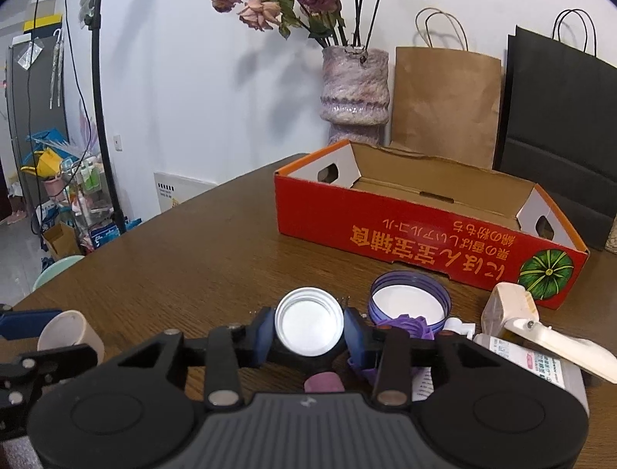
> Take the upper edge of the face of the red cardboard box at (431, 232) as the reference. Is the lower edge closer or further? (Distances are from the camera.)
Further.
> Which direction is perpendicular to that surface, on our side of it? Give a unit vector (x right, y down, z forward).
(-0.45, 0.48, -0.75)
